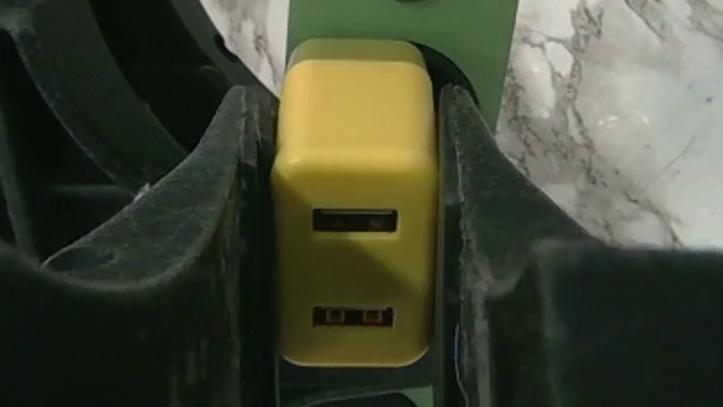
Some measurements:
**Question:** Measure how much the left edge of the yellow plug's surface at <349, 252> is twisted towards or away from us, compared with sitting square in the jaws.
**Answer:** 0 deg

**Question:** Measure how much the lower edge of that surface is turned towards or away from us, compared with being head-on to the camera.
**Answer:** 37 deg away from us

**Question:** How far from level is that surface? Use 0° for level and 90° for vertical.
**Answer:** 46 deg

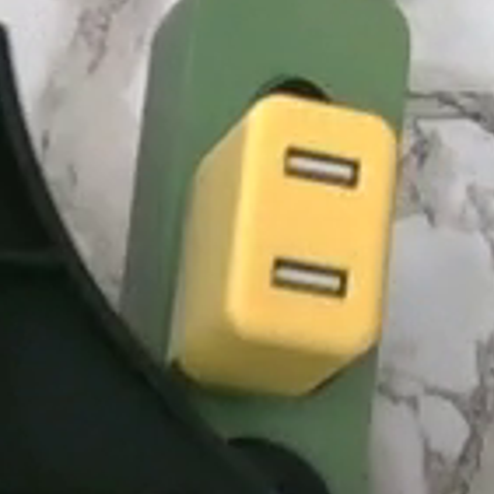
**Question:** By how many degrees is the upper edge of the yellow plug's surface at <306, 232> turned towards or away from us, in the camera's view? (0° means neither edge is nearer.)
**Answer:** 14 deg away from us

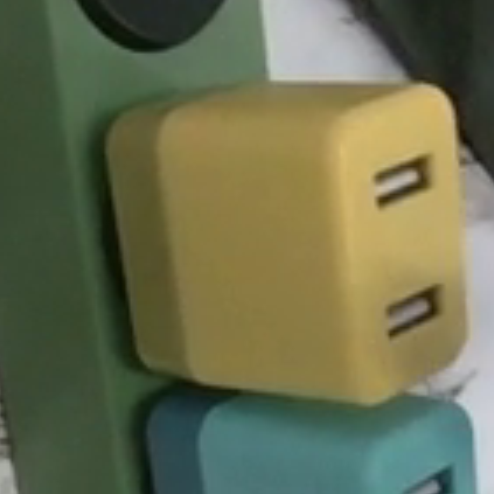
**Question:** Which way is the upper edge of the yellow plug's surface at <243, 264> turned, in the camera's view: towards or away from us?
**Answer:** towards us

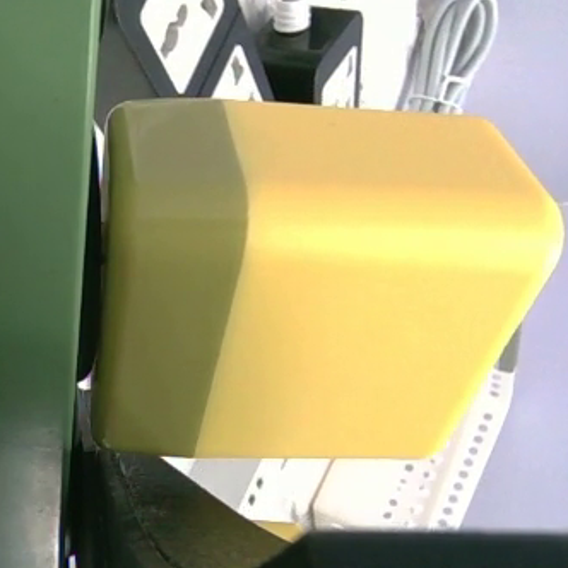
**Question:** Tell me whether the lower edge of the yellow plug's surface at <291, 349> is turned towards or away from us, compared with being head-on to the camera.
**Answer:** away from us

